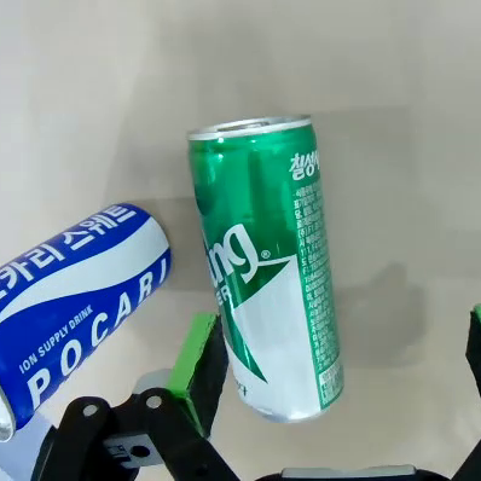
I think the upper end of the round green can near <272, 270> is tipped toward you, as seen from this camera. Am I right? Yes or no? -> Yes.
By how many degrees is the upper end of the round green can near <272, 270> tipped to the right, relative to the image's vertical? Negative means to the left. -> -9
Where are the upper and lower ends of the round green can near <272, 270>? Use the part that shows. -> <252, 119> and <299, 421>
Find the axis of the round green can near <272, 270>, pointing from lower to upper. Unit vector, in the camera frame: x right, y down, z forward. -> x=-0.15, y=-0.94, z=-0.31
